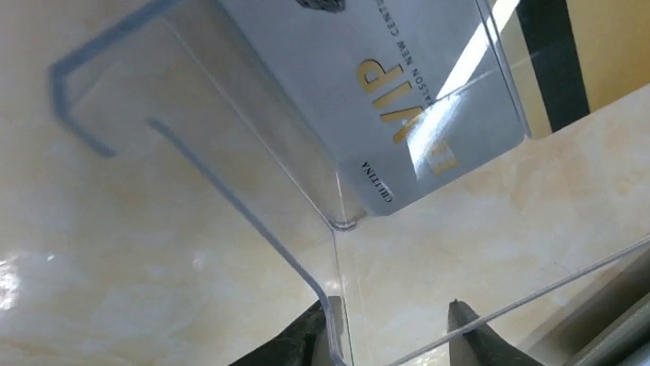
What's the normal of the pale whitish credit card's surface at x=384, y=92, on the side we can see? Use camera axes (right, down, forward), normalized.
[-0.01, 0.55, -0.83]
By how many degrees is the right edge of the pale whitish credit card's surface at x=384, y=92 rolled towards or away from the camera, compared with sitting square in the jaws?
Away by 6 deg
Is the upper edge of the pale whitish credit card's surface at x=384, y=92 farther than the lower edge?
No
